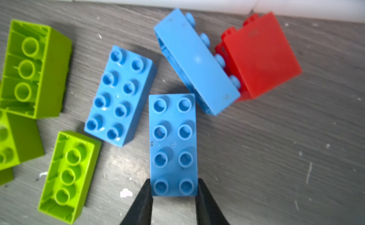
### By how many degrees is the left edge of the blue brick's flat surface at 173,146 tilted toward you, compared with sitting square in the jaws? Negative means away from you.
-2

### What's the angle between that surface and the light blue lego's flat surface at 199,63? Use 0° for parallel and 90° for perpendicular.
5°.

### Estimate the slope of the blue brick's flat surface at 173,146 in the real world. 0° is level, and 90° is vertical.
5°.

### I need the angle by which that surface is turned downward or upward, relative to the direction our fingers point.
30° upward.

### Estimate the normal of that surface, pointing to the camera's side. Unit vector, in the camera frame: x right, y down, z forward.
(0.03, -0.06, -1.00)

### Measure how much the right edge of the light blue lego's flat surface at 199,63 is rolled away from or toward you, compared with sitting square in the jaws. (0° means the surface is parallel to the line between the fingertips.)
4° toward me.

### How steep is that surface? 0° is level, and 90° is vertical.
0°.

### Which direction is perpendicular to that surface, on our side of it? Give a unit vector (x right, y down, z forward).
(-0.01, 0.02, -1.00)

